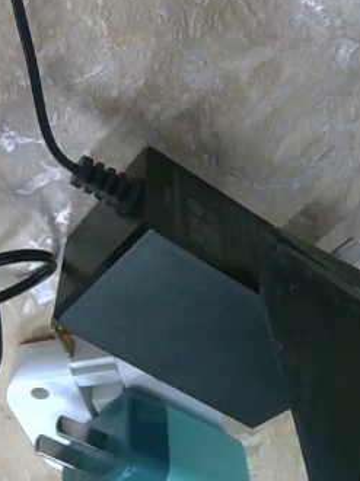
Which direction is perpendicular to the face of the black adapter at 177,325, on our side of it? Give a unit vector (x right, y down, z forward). [0.00, 0.66, -0.75]
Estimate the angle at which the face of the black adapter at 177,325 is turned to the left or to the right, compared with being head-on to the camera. 1 degree left
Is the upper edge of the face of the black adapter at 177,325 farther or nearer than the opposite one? Nearer
